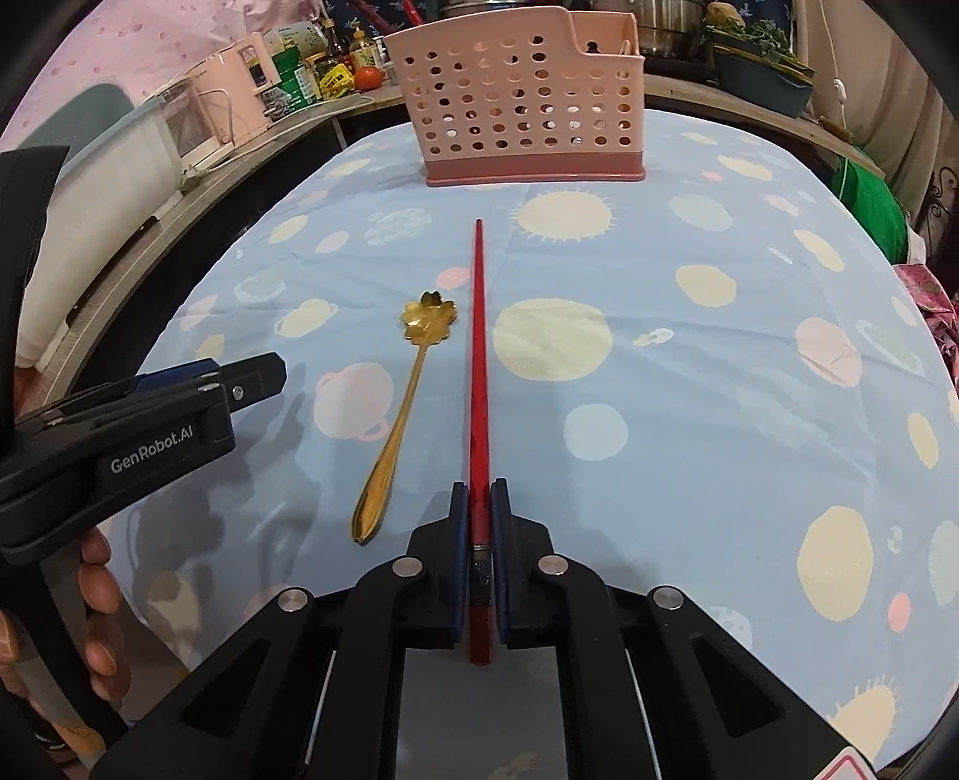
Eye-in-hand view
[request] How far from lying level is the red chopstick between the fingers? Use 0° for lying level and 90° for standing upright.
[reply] 2°
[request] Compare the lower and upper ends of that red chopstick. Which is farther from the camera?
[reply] upper
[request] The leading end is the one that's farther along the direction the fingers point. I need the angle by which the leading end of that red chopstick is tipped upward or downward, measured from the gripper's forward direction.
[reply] 40° up
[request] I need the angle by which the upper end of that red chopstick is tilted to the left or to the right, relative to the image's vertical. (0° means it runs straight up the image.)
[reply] 0°
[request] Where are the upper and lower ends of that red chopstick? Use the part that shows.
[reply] x=478, y=219 and x=481, y=665
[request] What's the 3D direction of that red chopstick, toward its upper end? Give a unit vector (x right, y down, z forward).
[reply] [-0.01, -0.80, 0.60]
